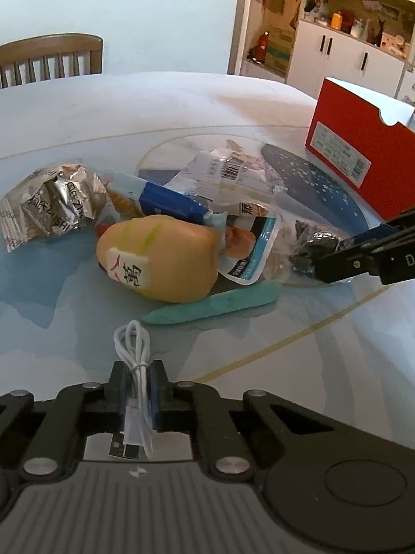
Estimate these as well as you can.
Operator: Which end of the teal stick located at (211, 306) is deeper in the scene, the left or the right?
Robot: right
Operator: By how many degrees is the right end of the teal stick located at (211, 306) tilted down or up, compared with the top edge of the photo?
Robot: 13° up
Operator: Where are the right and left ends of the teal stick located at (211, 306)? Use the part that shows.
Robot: (281, 289) and (141, 322)
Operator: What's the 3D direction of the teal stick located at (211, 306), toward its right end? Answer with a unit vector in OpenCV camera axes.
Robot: [0.89, -0.18, 0.41]
